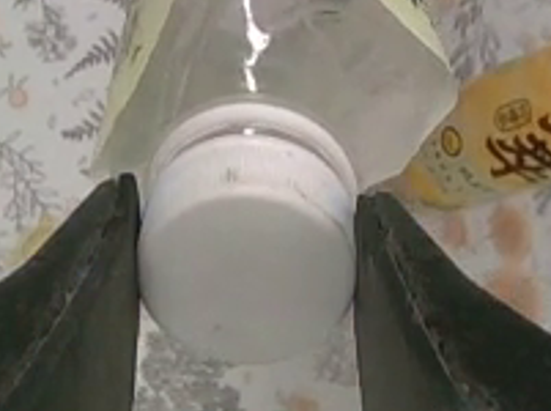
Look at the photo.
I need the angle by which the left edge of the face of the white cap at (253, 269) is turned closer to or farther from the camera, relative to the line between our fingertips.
1° closer
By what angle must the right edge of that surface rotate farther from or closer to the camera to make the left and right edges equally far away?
Turn it 1° closer to the camera
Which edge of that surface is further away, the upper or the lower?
Lower
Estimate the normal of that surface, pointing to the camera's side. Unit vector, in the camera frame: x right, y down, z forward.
(0.03, 0.60, -0.80)
